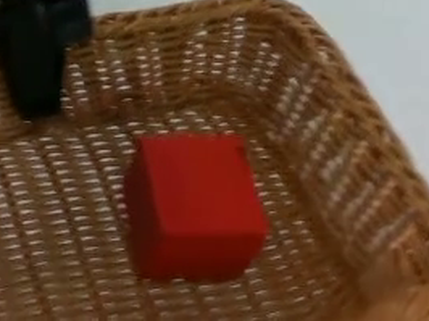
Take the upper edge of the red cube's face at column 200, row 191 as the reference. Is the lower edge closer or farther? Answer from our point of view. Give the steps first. Normal (right, down, forward): x=0.26, y=-0.54, z=-0.80
Result: Closer.
